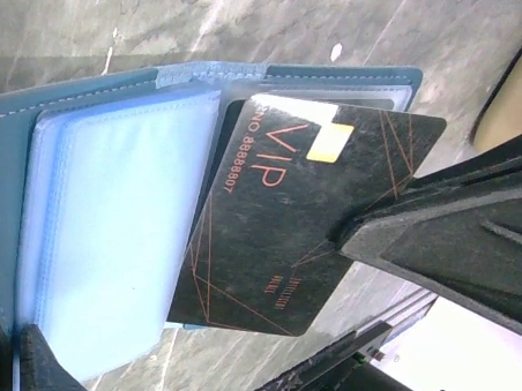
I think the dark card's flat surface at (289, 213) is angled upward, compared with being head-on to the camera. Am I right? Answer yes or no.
No
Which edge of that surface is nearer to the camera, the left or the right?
The left edge
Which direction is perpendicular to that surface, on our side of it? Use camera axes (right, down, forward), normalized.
x=0.30, y=0.48, z=-0.82
